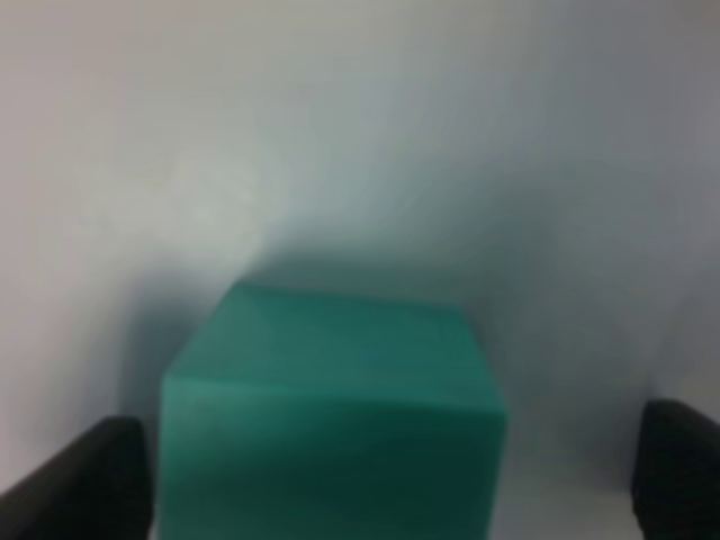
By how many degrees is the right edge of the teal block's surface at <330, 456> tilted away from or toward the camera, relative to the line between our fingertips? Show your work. Normal (right, down, forward): [0.01, 0.19, -0.98]
Line between the fingertips: [1.00, -0.01, 0.00]
Result: 0 deg
